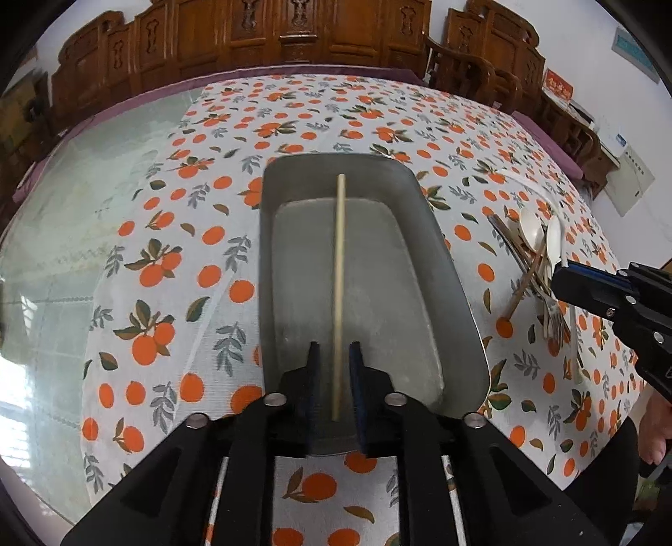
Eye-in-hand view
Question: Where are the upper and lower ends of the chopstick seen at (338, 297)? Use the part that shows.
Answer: (340, 174) and (336, 421)

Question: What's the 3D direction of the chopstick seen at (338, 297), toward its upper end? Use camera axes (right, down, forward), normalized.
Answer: x=0.02, y=-0.88, z=0.47

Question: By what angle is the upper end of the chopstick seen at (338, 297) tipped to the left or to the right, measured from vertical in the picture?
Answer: Right by 1°

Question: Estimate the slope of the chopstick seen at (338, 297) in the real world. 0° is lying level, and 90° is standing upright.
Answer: 2°

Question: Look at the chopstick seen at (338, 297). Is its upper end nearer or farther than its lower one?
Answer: Farther

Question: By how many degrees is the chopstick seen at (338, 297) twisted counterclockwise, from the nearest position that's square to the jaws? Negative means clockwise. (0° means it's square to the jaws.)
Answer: -2

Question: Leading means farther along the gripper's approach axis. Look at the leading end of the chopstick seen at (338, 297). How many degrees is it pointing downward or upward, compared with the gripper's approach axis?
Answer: Up by 49°

